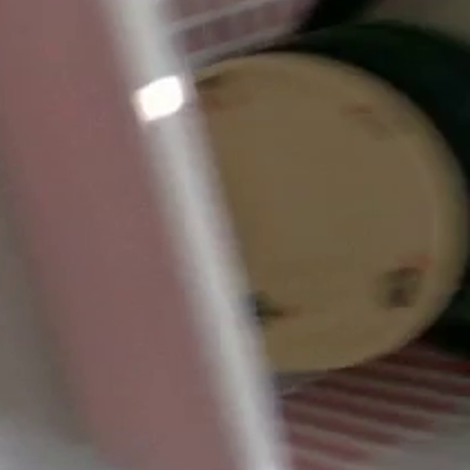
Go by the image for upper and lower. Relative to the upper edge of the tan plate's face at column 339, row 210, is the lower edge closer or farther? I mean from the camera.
farther
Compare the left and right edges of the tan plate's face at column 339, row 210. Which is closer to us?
the right edge
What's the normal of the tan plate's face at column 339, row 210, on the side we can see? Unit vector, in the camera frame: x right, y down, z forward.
x=-0.56, y=0.28, z=-0.78
